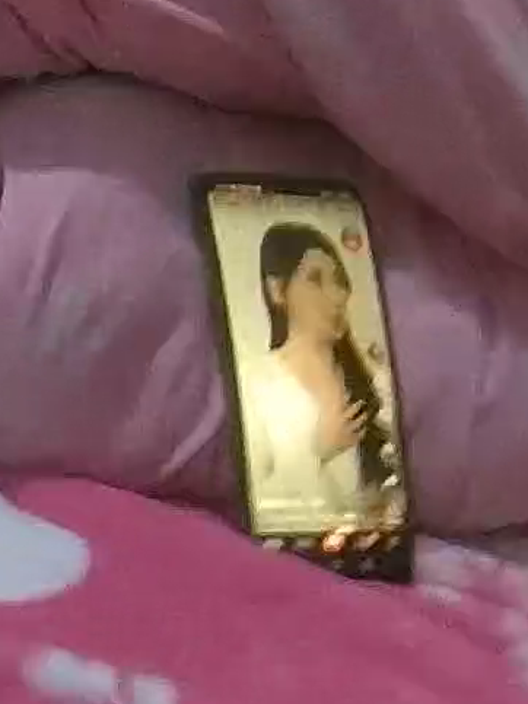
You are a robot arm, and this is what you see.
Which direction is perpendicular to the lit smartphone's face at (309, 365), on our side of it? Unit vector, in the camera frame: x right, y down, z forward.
x=0.32, y=-0.15, z=-0.94
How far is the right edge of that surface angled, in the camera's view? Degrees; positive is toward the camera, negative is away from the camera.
-21
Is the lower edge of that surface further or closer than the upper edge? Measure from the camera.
closer
